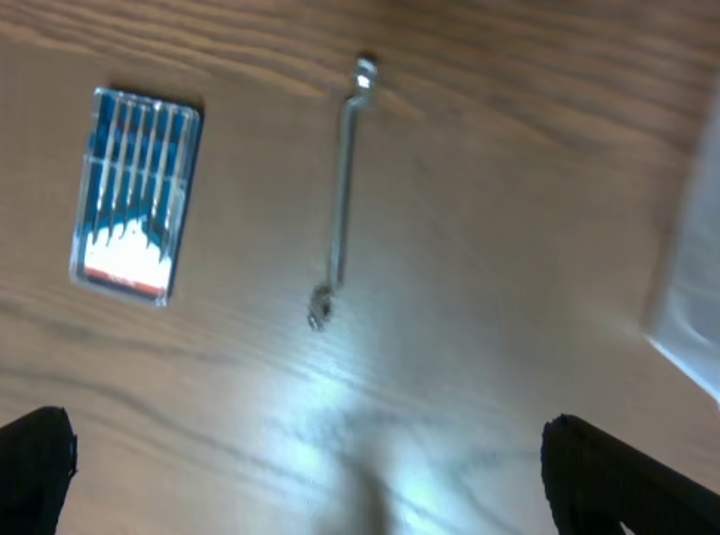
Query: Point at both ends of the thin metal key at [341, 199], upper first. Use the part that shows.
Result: [359, 56] and [324, 331]
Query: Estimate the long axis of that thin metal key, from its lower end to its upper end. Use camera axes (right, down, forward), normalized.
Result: [0.13, -0.98, -0.16]
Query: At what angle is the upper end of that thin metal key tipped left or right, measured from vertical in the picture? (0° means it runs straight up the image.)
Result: 7 deg right
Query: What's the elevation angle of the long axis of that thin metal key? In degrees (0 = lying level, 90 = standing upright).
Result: 0 deg
